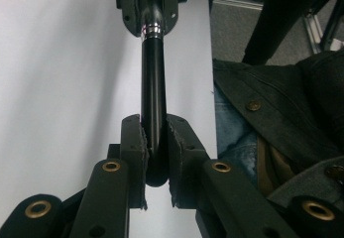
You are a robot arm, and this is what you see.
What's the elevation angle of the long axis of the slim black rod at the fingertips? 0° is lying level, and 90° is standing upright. 10°.
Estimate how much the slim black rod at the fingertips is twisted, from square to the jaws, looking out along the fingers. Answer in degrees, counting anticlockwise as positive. 2
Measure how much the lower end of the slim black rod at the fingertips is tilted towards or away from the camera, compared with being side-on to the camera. Towards by 18°.
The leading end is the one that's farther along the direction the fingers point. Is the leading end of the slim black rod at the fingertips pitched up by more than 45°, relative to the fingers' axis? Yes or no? Yes.
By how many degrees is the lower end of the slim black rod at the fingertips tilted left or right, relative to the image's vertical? Right by 3°.
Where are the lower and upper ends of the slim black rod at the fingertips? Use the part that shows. (158,185) and (151,37)
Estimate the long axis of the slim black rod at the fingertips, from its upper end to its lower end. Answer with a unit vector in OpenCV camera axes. [0.07, 0.97, -0.24]
